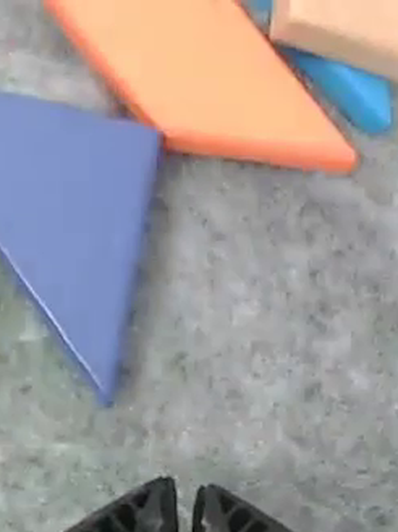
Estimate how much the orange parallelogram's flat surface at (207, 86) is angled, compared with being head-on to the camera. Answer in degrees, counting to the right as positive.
7
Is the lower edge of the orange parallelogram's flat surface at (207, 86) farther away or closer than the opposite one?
closer
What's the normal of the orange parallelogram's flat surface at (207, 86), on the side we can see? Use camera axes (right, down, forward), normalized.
(0.09, -0.19, -0.98)
